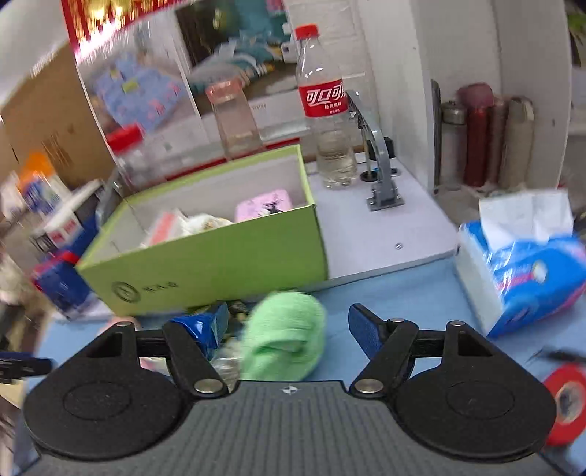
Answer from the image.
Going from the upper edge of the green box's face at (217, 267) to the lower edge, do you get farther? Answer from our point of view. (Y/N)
Y
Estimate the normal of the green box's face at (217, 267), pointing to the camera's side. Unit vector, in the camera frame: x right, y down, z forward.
[0.05, 0.61, -0.79]
